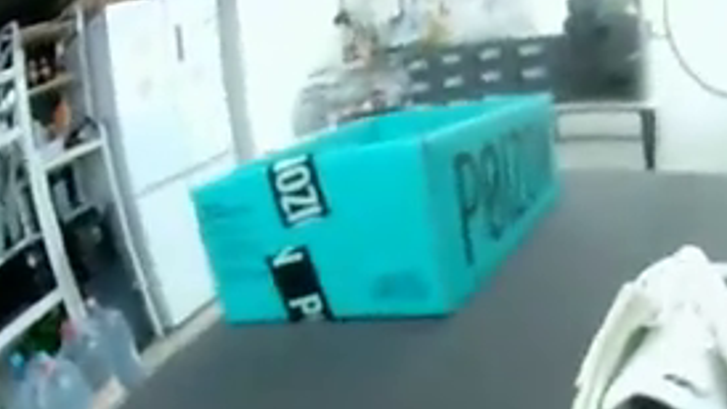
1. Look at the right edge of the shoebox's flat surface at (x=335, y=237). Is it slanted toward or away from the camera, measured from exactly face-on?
Toward.
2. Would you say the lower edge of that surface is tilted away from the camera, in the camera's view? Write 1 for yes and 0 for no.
1
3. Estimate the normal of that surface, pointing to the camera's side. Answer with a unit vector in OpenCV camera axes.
x=-0.49, y=0.29, z=-0.82
